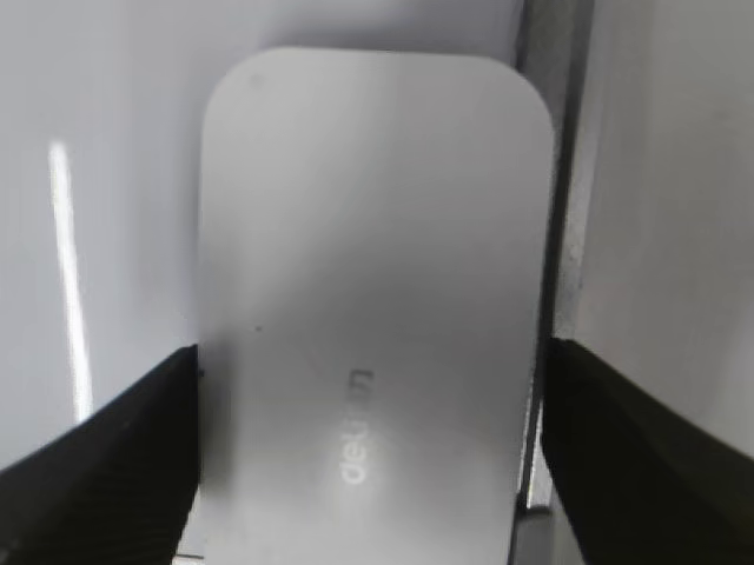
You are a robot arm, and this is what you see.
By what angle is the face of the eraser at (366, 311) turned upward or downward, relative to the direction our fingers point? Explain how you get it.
Normal (right, down, forward): x=-0.06, y=0.17, z=-0.98
Fingers: x=-0.02, y=-0.45, z=0.89
Result: 17 degrees up
